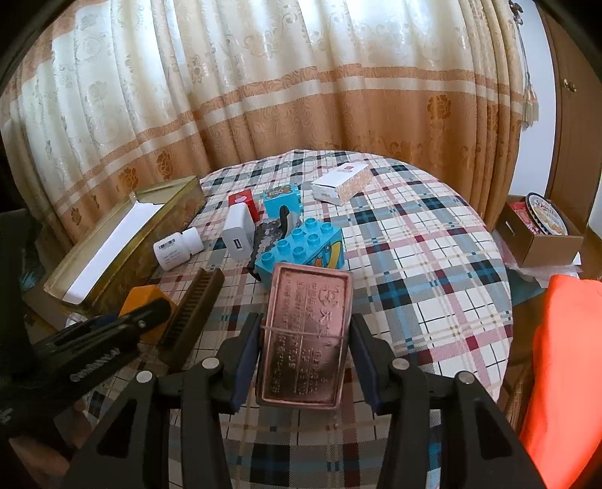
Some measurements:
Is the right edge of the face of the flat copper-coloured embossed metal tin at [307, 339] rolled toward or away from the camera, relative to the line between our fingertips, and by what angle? 3° away from the camera
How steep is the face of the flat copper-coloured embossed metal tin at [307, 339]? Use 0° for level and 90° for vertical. 35°
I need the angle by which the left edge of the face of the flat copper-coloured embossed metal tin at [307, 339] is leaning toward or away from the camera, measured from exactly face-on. 4° toward the camera
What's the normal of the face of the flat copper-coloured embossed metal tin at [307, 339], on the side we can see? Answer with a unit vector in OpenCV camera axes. [0.04, -0.38, -0.92]
